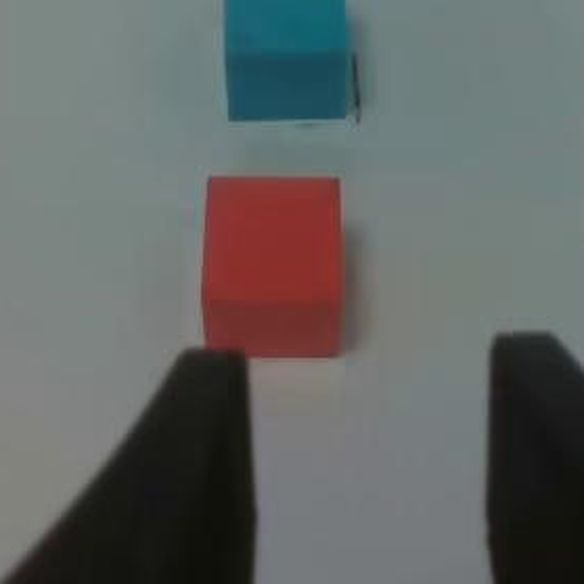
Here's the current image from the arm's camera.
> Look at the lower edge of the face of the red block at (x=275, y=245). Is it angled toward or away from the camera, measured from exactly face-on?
toward
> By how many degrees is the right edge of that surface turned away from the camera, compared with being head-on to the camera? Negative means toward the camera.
1
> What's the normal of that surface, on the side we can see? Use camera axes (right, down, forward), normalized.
[0.03, -0.43, -0.90]
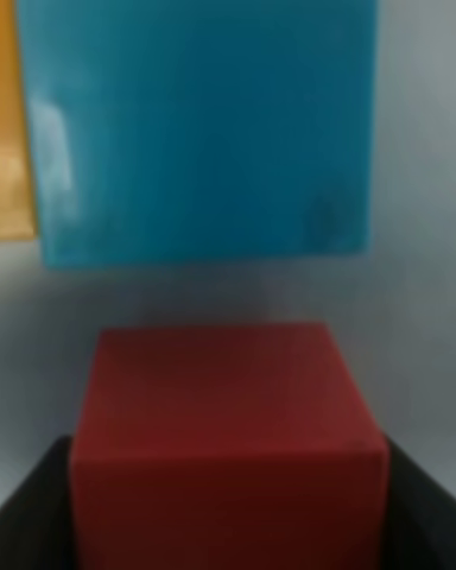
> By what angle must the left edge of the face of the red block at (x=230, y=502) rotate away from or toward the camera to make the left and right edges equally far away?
turn it 6° away from the camera
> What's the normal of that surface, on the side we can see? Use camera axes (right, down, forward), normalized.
[0.09, 0.33, -0.94]
